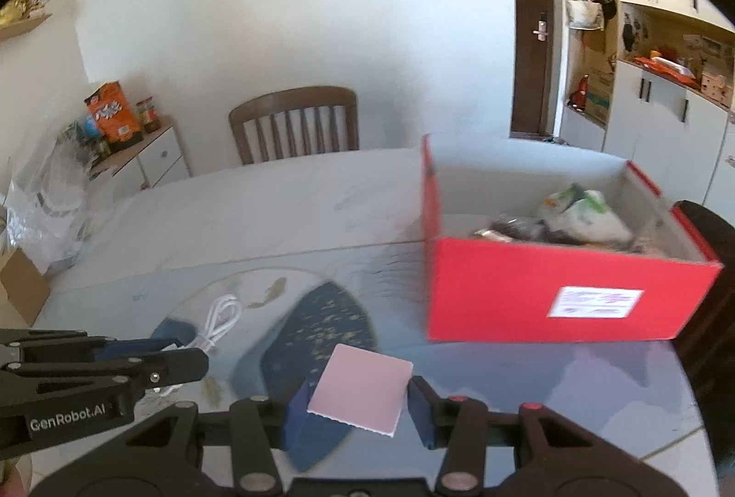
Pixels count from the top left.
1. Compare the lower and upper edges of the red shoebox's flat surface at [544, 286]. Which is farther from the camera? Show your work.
Normal (right, down, forward): (-0.12, 0.65, -0.75)
Result: lower
